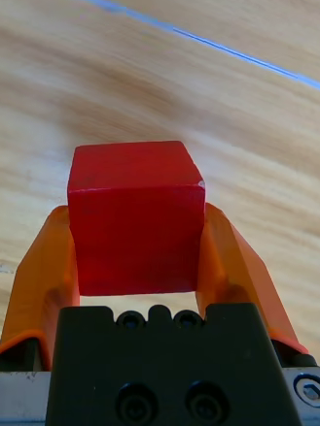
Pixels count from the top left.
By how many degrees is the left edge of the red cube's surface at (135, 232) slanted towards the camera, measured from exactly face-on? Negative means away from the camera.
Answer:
2
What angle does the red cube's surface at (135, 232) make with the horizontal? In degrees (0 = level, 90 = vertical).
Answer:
3 deg
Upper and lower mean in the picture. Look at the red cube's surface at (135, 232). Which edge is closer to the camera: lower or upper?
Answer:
the upper edge
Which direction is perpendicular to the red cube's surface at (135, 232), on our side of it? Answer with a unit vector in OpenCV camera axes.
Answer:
x=0.08, y=0.53, z=-0.85
